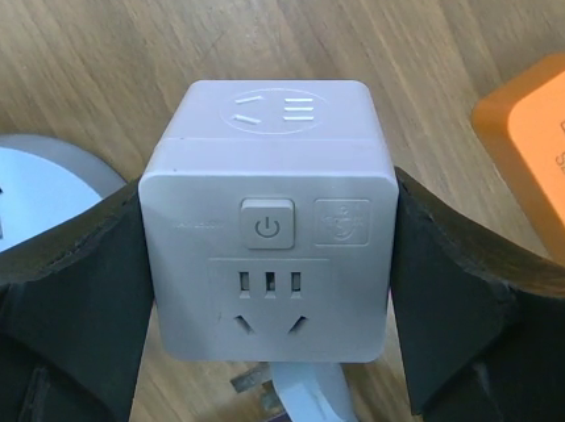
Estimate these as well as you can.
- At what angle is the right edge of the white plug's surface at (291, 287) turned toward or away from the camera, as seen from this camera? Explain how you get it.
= Normal (right, down, forward): x=-0.03, y=0.54, z=-0.84
Result: 1 degree toward the camera
